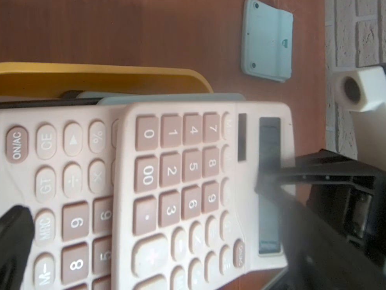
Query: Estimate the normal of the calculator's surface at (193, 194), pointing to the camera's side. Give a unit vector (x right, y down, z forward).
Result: (0.71, 0.17, -0.69)
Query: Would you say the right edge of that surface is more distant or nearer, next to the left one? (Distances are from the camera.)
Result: more distant
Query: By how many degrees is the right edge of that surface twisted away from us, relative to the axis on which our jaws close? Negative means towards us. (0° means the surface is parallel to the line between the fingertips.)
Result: 38
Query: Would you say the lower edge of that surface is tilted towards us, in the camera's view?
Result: no
